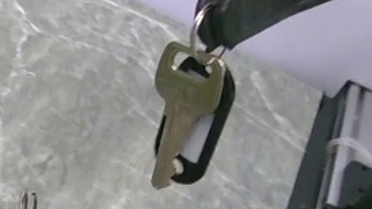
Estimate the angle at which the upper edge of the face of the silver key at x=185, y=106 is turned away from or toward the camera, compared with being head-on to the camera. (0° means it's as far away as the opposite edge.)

12° toward.

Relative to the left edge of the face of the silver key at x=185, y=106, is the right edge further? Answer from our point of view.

No.

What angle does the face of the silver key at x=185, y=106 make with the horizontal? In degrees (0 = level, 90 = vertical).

78°.

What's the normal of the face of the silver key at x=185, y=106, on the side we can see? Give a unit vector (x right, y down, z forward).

x=-0.33, y=0.19, z=-0.92

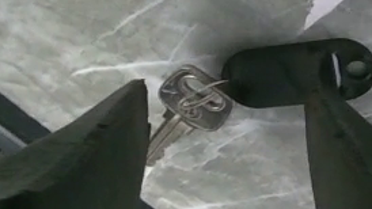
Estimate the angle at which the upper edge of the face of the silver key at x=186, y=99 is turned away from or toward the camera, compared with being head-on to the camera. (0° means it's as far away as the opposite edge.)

37° toward.

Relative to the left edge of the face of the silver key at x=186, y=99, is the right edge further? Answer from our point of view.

No.

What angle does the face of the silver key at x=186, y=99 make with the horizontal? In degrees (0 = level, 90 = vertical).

2°.

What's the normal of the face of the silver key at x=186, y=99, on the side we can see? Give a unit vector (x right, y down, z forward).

x=-0.28, y=0.59, z=-0.76

